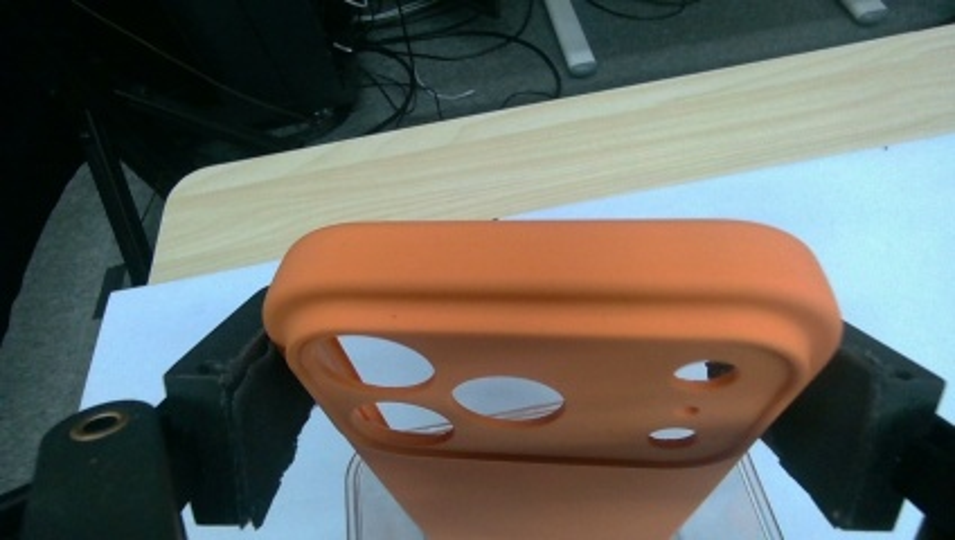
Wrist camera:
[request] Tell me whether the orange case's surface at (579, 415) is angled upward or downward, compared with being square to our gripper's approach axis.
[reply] Down
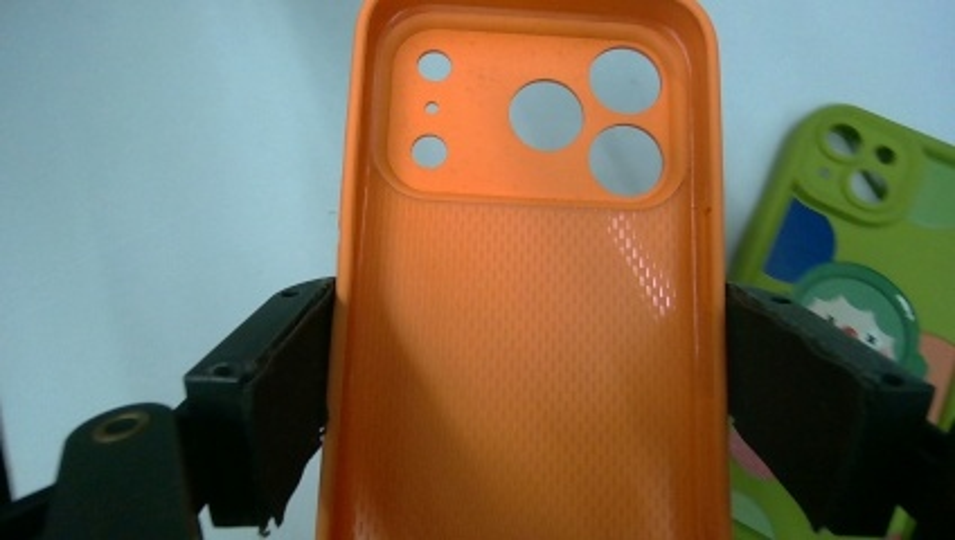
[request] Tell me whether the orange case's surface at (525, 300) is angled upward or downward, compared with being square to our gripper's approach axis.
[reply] Up
